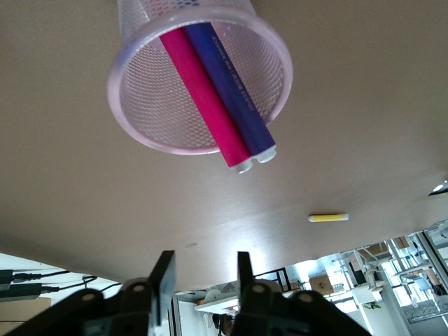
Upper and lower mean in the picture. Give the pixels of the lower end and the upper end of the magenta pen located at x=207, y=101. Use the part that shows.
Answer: x=240, y=164 and x=168, y=31
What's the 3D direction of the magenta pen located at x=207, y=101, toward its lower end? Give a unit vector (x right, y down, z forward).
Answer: x=0.48, y=0.86, z=0.16
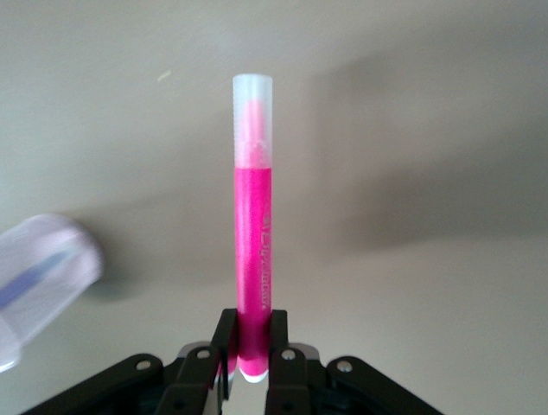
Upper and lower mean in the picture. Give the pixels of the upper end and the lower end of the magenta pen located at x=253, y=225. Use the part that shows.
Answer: x=251, y=74 and x=256, y=382
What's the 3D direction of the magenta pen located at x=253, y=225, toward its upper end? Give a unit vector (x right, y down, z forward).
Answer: x=-0.01, y=-0.99, z=-0.14
